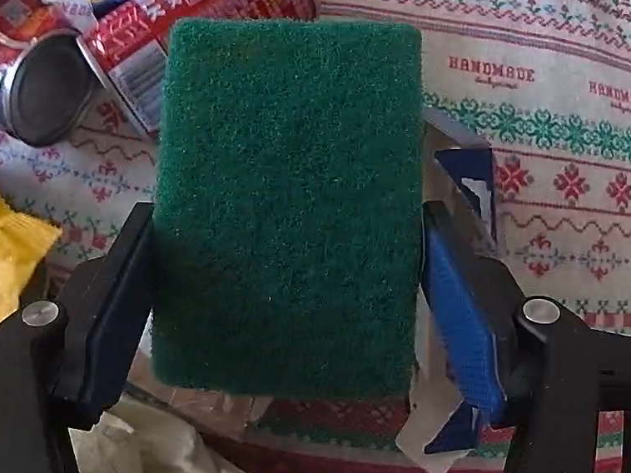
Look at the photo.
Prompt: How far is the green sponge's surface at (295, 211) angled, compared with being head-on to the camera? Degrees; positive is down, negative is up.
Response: 2

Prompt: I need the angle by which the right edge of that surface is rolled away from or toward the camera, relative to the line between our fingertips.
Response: Toward by 5°

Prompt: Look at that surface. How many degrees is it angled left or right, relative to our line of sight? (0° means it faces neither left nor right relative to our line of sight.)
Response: Left by 4°

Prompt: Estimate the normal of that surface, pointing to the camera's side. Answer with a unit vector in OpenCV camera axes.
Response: [-0.03, 0.08, -1.00]

